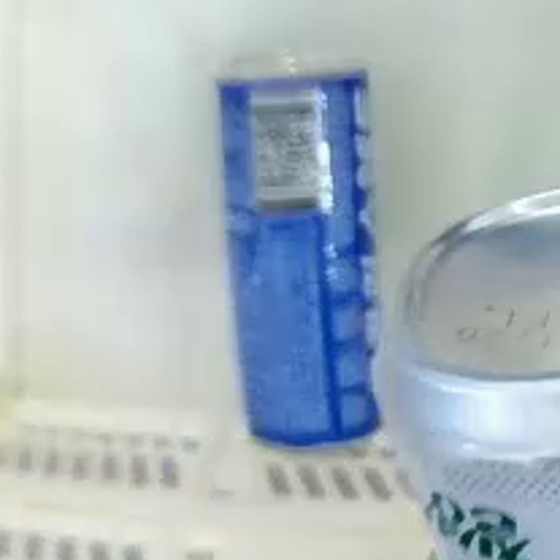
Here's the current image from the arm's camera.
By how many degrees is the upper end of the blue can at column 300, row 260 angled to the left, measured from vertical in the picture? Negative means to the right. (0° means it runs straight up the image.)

3

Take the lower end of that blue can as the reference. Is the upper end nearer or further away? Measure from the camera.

nearer

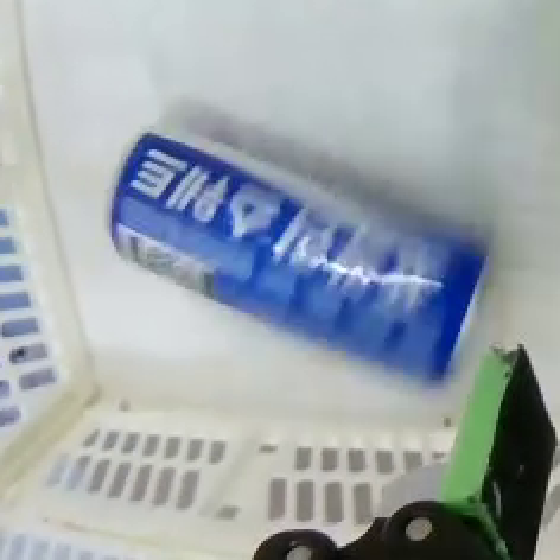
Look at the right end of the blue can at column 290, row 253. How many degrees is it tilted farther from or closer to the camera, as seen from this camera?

closer by 9 degrees

